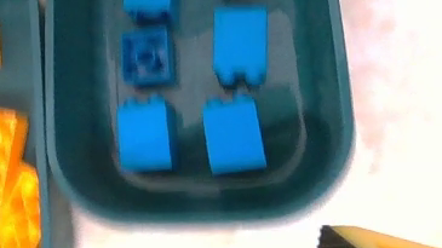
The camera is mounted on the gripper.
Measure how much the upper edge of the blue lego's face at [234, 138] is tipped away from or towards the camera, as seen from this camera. away by 5°
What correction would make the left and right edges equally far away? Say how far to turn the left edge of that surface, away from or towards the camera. turn it towards the camera by 2°
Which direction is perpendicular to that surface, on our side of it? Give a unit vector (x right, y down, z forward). (-0.07, -0.12, -0.99)
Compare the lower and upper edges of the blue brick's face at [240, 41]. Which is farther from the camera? upper
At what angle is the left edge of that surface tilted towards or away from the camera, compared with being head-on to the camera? away by 2°
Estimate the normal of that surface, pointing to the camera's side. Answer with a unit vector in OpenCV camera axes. (-0.06, -0.07, -1.00)
